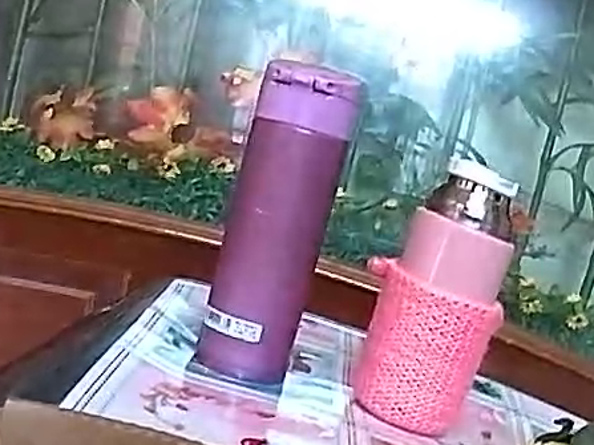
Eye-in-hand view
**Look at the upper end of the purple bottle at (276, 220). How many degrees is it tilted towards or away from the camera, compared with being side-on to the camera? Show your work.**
Ends: upper (306, 62); lower (243, 380)
Axis, lower to upper (right, down, forward): (0.22, -0.97, -0.07)
Result: 4 deg towards

